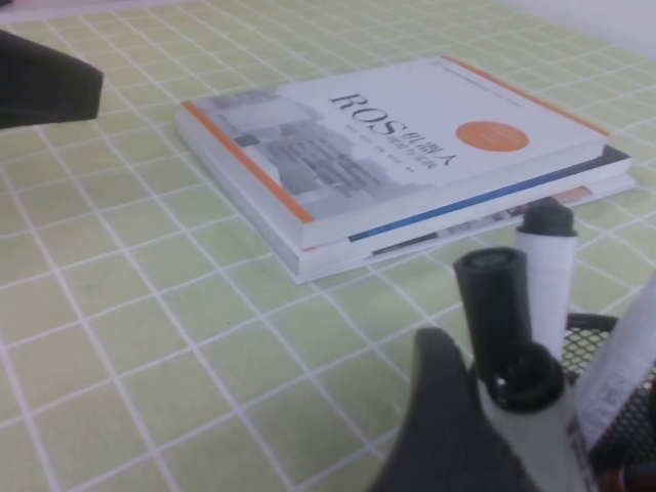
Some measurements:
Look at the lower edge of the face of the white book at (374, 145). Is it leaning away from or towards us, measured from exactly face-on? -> towards
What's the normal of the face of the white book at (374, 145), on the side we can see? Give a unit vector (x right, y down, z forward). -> [0.06, -0.80, -0.59]
